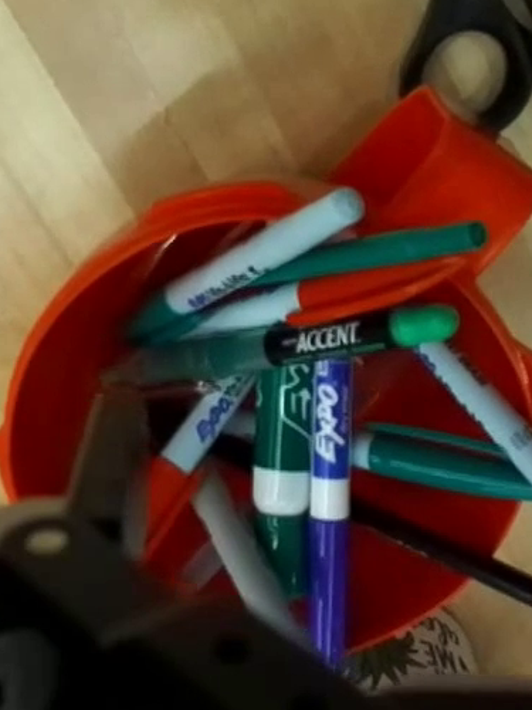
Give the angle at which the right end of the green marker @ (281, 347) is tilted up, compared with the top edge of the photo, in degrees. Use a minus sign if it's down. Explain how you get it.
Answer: Ends: right (458, 319); left (106, 374)
Result: 9
